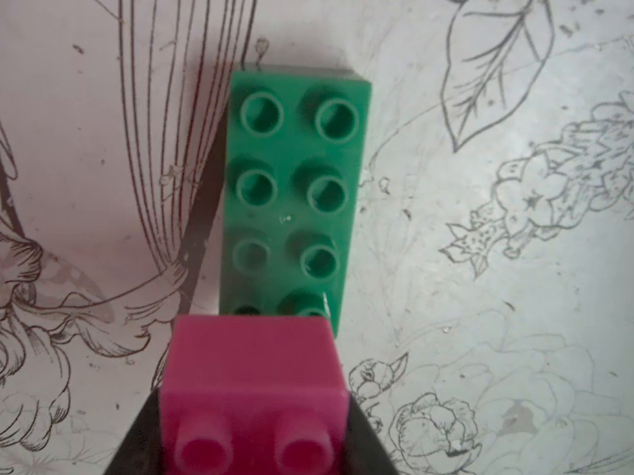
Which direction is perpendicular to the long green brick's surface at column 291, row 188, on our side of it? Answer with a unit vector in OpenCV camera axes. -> [0.07, 0.41, -0.91]
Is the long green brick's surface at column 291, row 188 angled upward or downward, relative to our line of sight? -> Downward.
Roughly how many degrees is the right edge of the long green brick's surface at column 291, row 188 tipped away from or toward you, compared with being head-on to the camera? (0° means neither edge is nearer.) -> 1 deg away from me.
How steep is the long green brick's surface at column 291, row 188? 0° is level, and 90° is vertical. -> 2 deg.
